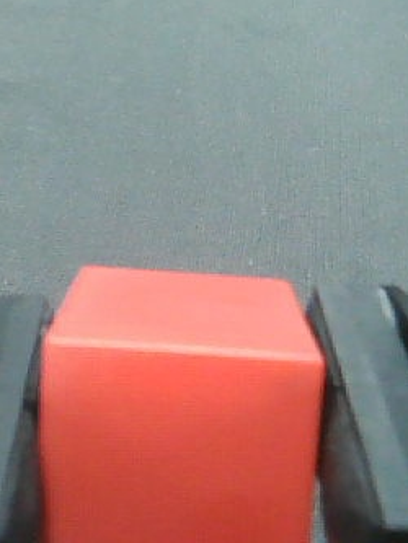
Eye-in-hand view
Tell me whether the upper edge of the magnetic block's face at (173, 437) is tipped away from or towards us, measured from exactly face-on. Towards us
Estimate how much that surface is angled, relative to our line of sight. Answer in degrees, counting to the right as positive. 1
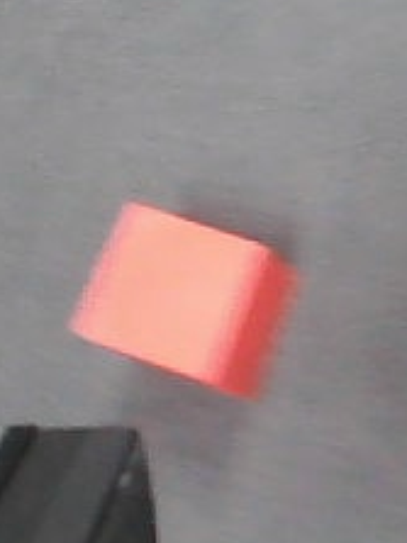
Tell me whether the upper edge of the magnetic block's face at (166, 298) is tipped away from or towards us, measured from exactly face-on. Away from us
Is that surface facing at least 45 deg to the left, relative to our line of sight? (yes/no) No
